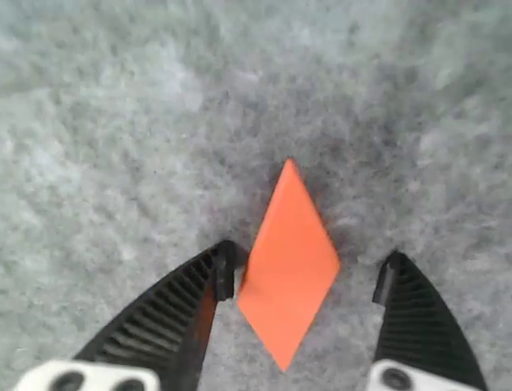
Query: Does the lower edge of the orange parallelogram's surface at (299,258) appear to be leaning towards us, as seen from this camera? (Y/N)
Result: N
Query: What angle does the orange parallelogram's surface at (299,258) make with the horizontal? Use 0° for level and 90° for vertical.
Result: 9 degrees
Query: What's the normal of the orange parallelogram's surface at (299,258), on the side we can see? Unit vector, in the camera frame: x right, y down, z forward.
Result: [0.00, 0.28, -0.96]
